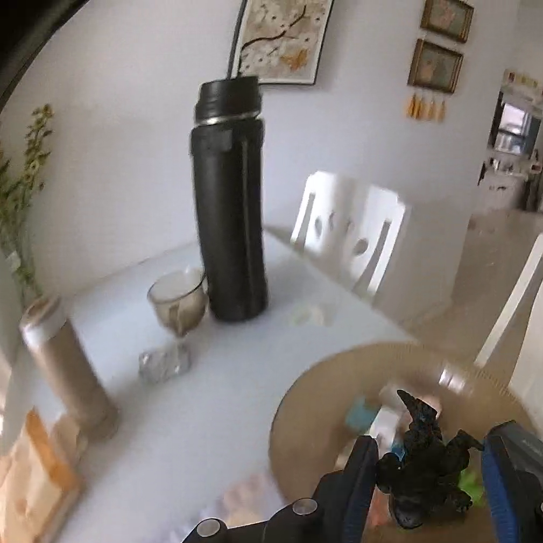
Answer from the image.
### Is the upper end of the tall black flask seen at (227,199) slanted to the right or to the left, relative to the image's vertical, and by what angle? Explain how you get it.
Ends: upper (228,77); lower (245,321)
Result: left by 4°

